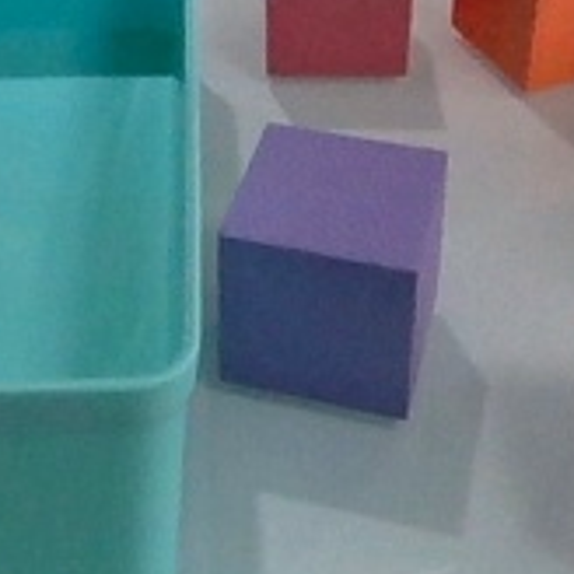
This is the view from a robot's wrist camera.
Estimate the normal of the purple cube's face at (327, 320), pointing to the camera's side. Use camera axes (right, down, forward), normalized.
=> [-0.24, 0.68, -0.69]
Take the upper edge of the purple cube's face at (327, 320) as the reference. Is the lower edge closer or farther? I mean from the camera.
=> Farther.
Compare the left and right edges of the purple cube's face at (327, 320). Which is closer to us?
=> Right.
